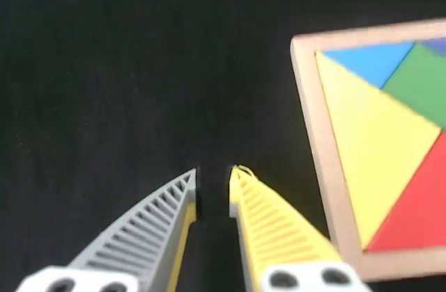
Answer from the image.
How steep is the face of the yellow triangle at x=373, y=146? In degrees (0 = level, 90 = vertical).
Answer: 1 deg
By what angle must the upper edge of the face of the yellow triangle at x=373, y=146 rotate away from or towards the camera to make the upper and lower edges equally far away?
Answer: turn it towards the camera by 14 deg
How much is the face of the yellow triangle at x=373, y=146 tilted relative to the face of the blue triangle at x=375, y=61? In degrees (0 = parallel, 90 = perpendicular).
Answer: 1 deg
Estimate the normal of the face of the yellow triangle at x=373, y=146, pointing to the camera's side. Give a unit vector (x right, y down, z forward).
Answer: (0.01, -0.22, -0.98)
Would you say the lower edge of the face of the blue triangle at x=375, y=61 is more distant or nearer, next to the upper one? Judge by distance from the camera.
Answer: nearer
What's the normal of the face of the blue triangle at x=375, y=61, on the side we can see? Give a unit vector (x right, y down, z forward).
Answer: (0.01, -0.23, -0.97)
